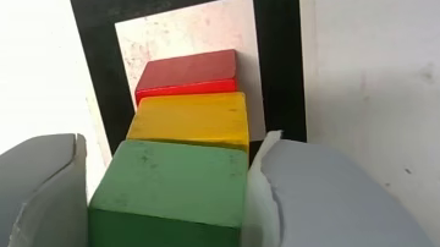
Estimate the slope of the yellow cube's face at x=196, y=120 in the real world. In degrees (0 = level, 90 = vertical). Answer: 89 deg
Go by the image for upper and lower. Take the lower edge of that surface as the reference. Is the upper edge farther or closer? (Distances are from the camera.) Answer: farther
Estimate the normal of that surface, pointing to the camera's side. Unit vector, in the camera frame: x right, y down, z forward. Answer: (-0.04, -0.90, -0.43)
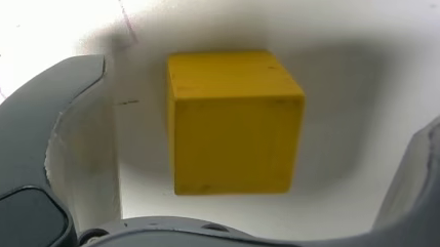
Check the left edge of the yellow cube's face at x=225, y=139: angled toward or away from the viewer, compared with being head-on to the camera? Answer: toward
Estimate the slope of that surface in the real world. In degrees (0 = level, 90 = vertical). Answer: 6 deg
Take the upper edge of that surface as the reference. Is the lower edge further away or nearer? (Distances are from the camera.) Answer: further away
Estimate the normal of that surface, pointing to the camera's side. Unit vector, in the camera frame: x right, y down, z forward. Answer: (0.18, 0.45, -0.87)
